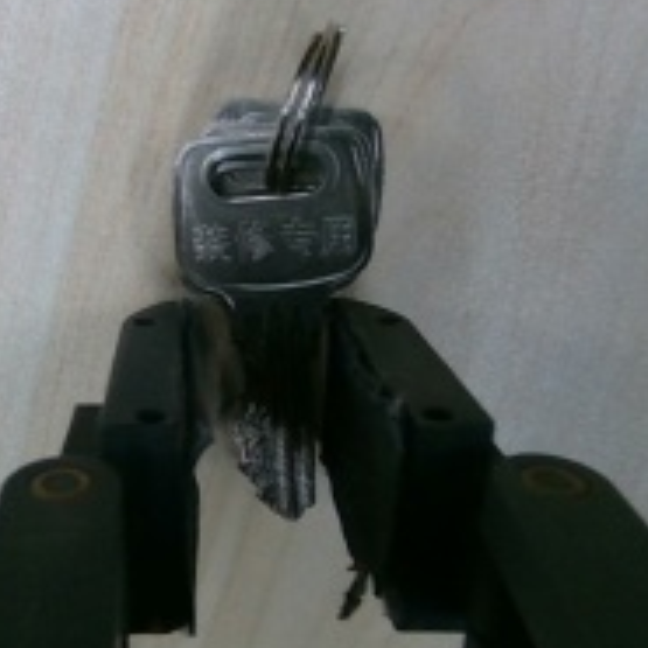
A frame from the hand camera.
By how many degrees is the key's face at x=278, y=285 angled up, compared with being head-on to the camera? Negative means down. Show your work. Normal (right, down, forward): (0.17, 0.28, -0.94)
Result: -14
